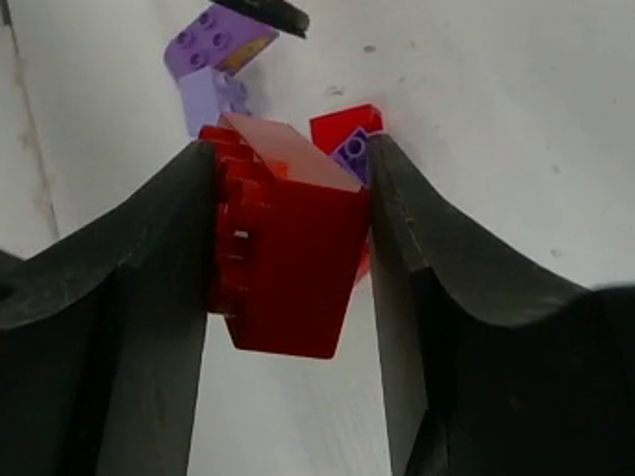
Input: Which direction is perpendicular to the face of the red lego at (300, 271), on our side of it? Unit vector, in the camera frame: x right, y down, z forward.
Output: [0.16, 0.32, -0.93]
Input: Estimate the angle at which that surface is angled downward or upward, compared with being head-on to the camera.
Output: 21° downward
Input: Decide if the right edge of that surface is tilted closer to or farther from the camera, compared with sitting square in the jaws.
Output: farther from the camera
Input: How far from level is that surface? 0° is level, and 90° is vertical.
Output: 42°
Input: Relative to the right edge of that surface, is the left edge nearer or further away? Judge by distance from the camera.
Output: nearer
